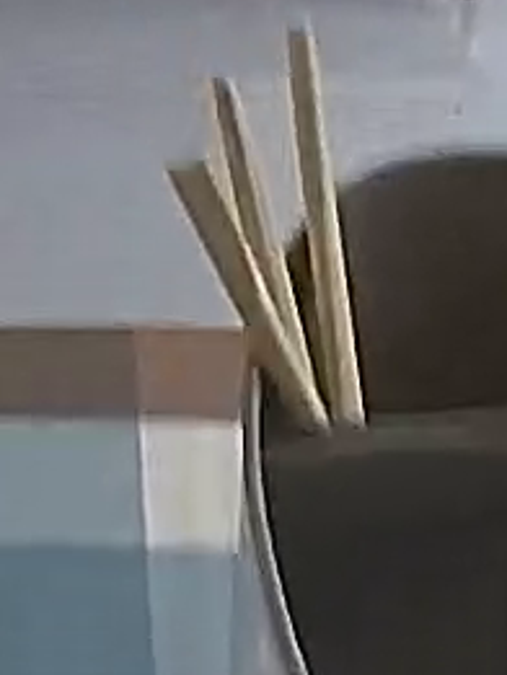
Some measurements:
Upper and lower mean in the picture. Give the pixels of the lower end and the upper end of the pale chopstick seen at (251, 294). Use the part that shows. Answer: (317, 430) and (185, 158)
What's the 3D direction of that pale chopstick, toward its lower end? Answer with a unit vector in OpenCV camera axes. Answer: x=0.38, y=0.77, z=0.52
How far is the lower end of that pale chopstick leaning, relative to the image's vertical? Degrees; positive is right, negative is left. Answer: 26
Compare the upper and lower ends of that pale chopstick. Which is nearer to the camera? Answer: The upper end.
